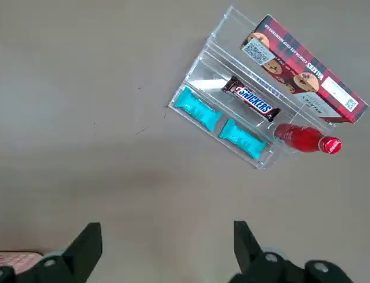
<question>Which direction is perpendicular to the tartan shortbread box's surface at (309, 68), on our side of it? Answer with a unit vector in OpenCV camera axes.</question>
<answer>[0.02, 0.14, -0.99]</answer>
